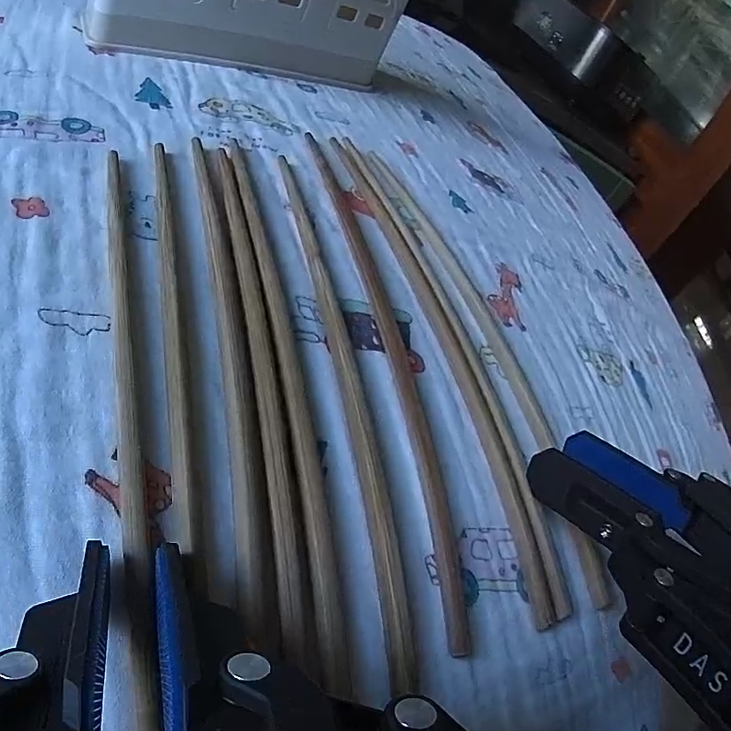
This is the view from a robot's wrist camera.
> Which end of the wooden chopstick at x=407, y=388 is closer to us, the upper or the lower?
lower
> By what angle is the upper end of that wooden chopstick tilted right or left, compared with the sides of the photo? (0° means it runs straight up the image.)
left by 16°
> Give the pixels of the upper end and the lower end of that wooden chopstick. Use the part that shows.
x=308, y=131 and x=461, y=657
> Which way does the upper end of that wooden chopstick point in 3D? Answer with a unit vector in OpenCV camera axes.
(-0.24, -0.85, 0.47)
